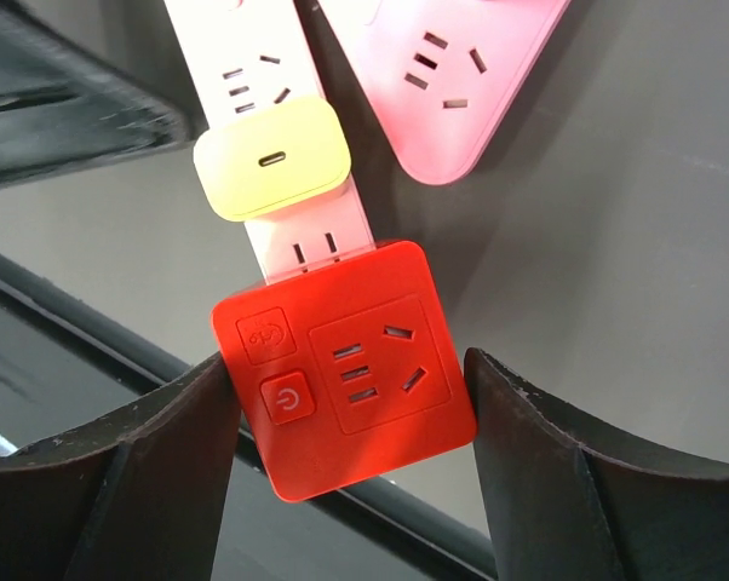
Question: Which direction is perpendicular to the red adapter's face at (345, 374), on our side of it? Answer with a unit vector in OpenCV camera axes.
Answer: x=0.01, y=0.06, z=-1.00

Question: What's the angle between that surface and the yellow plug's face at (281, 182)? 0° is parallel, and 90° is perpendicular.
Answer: 6 deg.

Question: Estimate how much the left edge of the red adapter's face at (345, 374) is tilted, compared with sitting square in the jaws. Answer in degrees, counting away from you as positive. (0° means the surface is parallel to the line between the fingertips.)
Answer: 0

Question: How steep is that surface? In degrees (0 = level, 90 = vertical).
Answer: 28 deg.

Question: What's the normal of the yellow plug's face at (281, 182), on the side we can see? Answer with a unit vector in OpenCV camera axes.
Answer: x=-0.09, y=0.07, z=-0.99

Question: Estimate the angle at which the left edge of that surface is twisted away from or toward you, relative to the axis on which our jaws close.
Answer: Away from me by 5 deg.

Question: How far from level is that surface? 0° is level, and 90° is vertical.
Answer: 22 deg.

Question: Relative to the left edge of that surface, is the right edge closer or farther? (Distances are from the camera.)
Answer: Closer.

